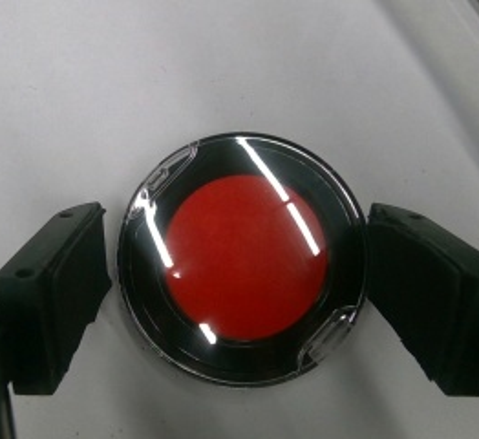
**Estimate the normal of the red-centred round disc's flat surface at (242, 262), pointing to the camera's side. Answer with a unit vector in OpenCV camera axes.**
[0.08, -0.03, -1.00]

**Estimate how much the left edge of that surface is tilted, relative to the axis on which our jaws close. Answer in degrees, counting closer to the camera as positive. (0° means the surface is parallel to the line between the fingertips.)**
-1

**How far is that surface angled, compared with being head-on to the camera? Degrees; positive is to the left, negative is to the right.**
-5

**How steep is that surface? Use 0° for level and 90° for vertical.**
1°

